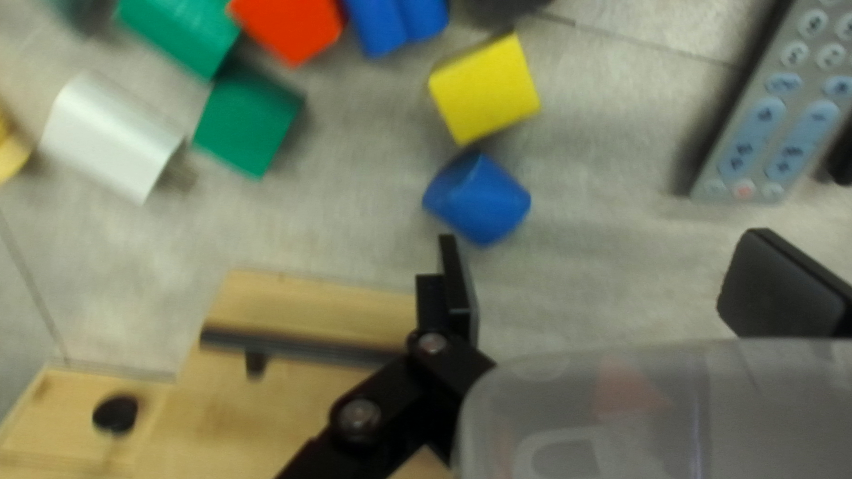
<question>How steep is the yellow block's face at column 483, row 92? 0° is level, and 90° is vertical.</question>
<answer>1 degree</answer>
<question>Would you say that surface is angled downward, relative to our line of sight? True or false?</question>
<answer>true</answer>
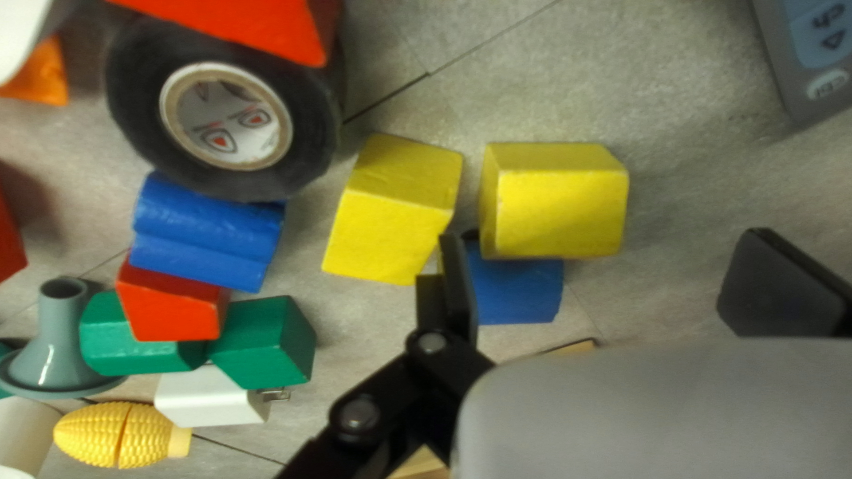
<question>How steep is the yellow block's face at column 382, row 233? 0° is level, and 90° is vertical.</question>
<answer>2 degrees</answer>
